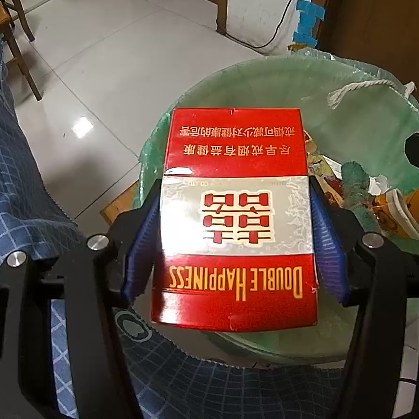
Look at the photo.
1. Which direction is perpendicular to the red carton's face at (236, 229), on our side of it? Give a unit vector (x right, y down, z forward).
[-0.09, -0.31, -0.95]
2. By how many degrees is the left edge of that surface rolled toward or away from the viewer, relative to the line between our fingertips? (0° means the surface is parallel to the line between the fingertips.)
Away from the viewer by 1°.
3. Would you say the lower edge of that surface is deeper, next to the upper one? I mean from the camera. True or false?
False.
